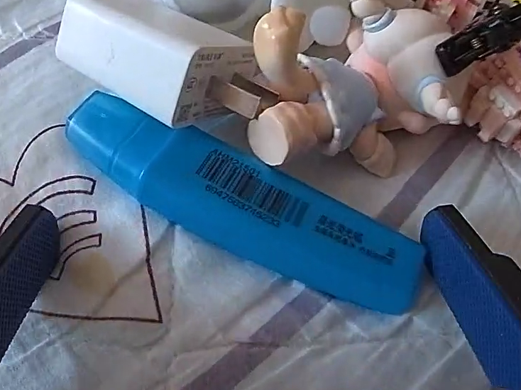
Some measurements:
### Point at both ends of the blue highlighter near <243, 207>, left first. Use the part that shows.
<71, 113> and <421, 286>

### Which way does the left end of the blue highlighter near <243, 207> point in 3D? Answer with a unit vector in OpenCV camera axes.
(-0.90, -0.44, 0.05)

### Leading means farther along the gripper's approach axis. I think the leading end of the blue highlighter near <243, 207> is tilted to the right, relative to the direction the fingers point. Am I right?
no

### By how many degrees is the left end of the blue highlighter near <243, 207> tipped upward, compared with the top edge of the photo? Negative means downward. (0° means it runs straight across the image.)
26

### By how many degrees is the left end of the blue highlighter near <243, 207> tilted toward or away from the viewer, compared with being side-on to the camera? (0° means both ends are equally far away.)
5° away from the viewer

